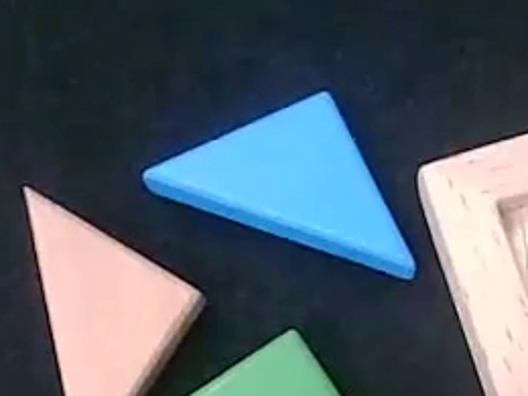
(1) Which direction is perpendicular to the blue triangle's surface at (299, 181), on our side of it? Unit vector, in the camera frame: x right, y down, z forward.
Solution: [-0.14, -0.30, -0.94]
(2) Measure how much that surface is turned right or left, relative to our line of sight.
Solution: 6° left
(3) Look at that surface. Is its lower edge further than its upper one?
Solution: no
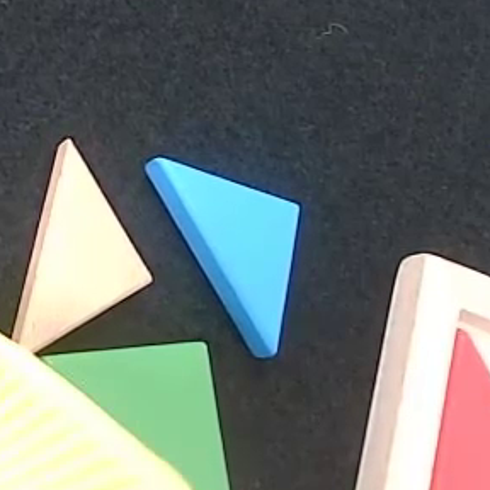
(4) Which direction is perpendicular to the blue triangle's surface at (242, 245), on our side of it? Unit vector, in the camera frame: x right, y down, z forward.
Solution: [0.45, -0.17, -0.88]
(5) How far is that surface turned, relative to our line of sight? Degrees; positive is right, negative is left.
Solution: 27
